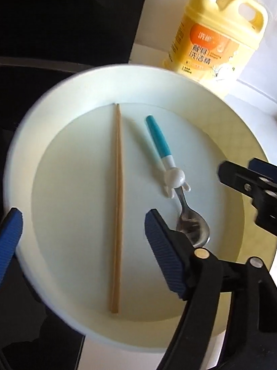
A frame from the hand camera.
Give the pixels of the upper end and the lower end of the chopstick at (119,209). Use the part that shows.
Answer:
(117,103) and (113,313)
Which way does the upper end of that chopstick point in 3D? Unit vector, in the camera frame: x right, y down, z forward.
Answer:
x=-0.04, y=-0.93, z=0.37
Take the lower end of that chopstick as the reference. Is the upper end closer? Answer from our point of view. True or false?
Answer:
false
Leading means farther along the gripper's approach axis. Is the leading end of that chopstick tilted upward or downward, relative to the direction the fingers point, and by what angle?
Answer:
upward by 45 degrees
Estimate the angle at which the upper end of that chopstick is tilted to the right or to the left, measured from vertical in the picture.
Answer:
to the right by 1 degree
